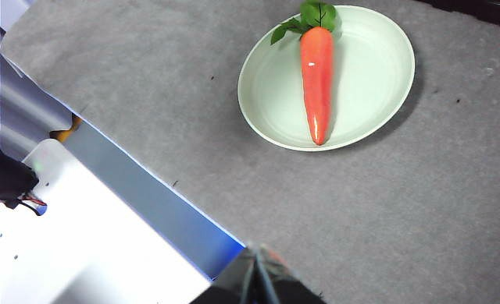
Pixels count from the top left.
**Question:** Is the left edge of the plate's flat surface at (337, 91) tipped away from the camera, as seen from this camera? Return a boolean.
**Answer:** True

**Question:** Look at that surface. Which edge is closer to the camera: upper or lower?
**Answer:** Lower

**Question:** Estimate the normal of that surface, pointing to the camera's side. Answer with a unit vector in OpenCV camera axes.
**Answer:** [-0.32, -0.46, -0.83]

